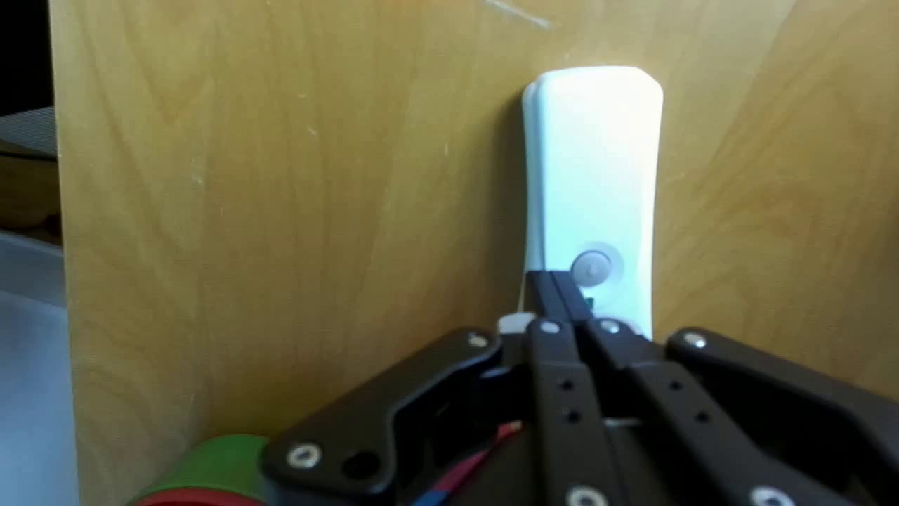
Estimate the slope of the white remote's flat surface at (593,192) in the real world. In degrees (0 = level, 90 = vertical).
11 degrees

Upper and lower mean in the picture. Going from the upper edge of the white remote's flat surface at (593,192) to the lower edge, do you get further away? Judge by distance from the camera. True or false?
True

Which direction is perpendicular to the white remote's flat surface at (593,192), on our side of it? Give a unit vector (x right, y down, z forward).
(0.01, 0.27, -0.96)

